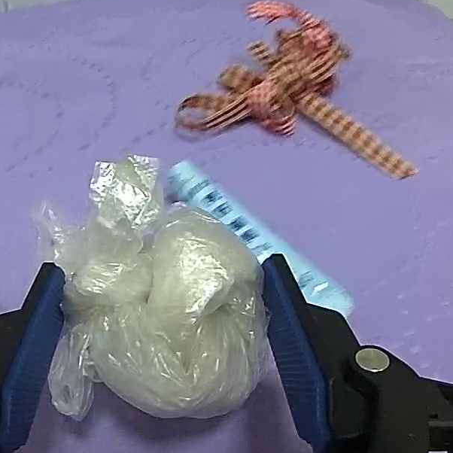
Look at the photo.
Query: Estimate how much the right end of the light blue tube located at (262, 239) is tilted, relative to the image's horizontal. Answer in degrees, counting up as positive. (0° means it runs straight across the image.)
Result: -39
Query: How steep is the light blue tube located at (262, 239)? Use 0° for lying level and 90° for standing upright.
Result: 8°
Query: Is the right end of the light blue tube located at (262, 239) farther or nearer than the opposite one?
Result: Nearer
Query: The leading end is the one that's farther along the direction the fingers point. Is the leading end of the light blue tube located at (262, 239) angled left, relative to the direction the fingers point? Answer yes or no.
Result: Yes
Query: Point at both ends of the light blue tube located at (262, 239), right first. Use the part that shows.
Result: (351, 311) and (172, 166)
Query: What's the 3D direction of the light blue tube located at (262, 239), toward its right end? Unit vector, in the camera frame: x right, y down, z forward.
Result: (0.75, 0.62, -0.25)
